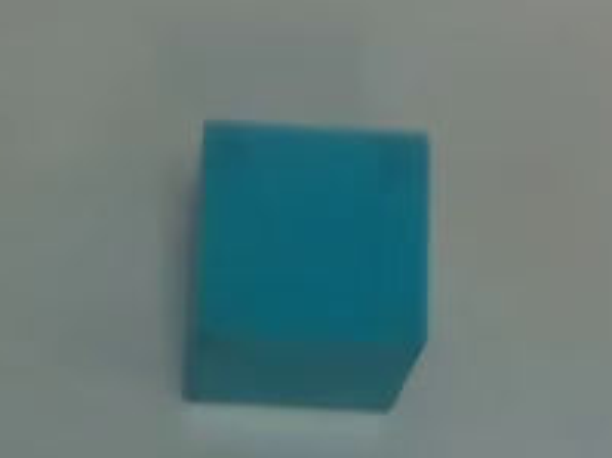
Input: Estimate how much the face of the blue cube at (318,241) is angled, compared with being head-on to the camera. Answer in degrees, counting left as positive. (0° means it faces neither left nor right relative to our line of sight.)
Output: -7
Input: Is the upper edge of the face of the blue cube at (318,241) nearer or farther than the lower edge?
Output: Farther
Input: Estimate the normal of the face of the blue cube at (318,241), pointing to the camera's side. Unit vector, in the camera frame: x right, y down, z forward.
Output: x=0.10, y=-0.44, z=-0.89
